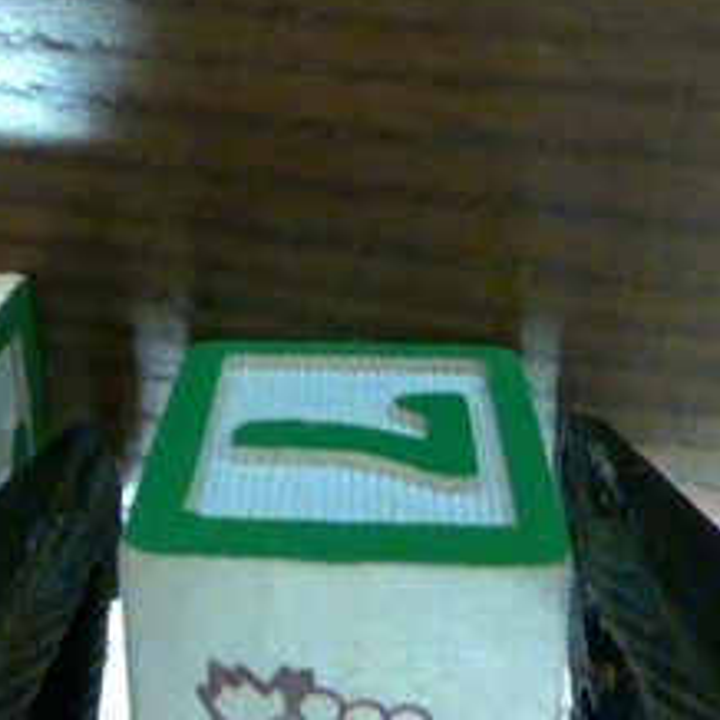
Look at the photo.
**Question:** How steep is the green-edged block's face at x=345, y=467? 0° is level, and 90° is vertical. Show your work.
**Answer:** Normal (right, down, forward): x=0.02, y=-0.86, z=-0.52
Up: x=0.00, y=0.48, z=-0.88
Result: 87°

